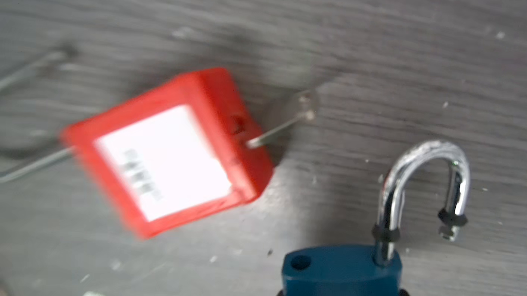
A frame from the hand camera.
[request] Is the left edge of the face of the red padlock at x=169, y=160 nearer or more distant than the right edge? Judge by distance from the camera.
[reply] More distant
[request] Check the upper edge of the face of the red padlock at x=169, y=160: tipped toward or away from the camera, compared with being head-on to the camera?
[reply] Toward
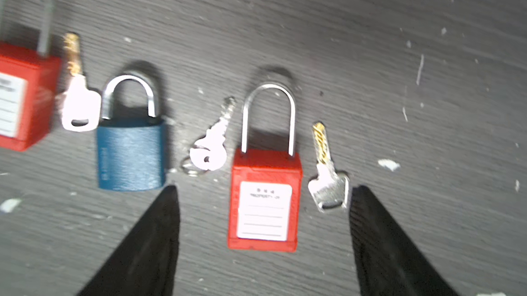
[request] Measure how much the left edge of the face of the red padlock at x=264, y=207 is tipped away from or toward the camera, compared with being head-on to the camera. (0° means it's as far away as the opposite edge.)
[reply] 1 degree toward
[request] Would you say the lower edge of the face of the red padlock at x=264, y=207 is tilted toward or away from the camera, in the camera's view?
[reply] Away
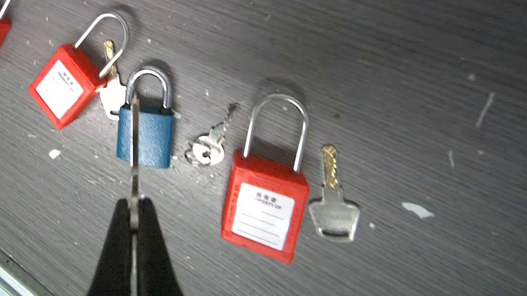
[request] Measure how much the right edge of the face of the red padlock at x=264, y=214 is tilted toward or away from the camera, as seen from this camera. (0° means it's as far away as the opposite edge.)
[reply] 3 degrees away
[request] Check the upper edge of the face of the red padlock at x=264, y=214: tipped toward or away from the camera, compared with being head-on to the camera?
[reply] Toward
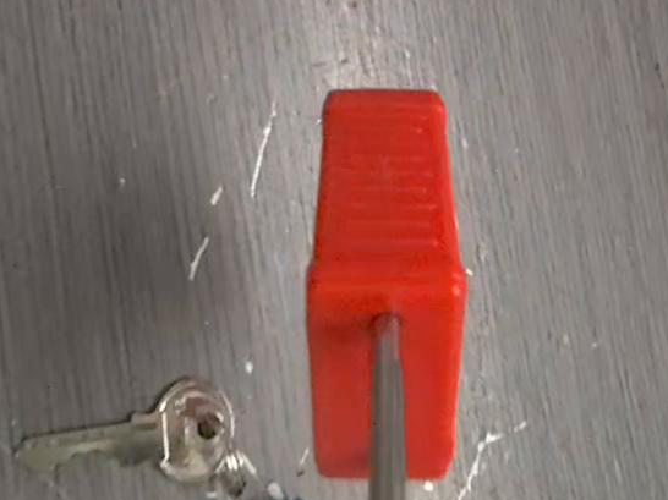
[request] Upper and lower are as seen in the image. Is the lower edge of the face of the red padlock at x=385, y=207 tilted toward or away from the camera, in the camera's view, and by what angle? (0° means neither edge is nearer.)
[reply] 53 degrees toward
